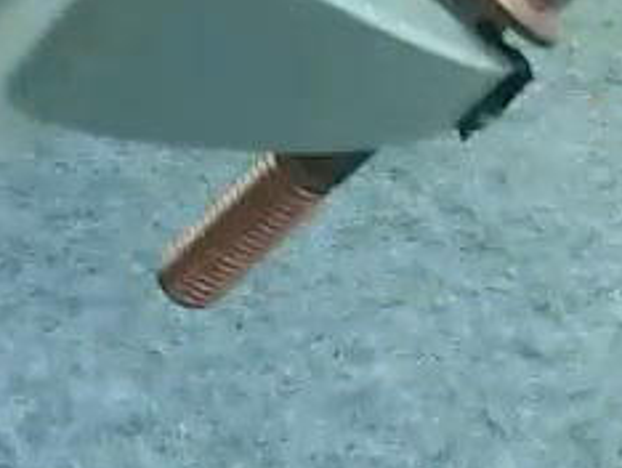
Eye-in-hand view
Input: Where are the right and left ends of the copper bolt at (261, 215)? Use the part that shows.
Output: (351, 138) and (168, 296)
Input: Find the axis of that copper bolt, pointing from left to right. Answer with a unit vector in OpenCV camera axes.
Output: [0.67, -0.61, -0.42]
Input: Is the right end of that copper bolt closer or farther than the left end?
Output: Closer.
